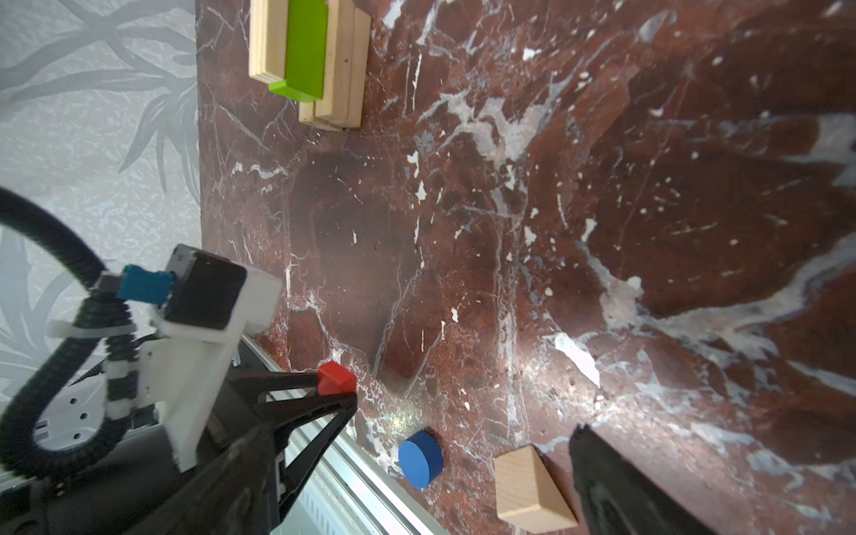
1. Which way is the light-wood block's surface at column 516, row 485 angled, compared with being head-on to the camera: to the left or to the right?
Left
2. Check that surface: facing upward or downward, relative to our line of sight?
Up
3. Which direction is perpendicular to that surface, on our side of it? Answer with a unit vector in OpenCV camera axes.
[-0.79, -0.54, -0.28]
